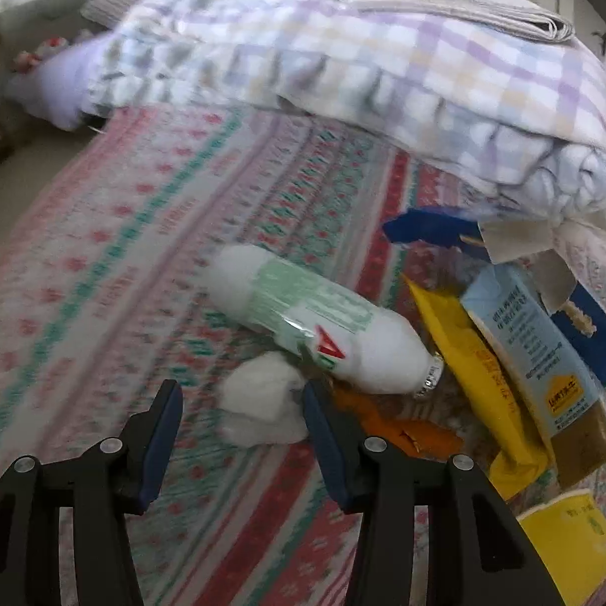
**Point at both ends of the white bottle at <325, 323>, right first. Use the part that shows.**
<435, 385> and <212, 263>

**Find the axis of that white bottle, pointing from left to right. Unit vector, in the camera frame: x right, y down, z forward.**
x=0.87, y=0.45, z=-0.21

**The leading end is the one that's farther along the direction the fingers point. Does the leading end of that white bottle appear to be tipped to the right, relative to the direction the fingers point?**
No

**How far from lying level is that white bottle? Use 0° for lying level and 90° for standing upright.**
1 degree

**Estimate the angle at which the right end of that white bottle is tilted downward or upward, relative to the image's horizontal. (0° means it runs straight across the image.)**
Down by 29 degrees

